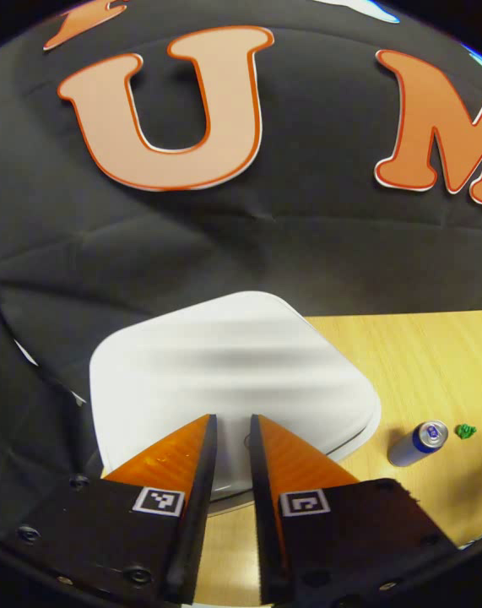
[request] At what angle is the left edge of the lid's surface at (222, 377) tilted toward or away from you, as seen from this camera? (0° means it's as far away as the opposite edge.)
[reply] 7 degrees away from me.
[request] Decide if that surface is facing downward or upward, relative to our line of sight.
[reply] Upward.
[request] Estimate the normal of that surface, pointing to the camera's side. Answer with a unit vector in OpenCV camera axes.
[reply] (-0.05, -0.77, -0.63)
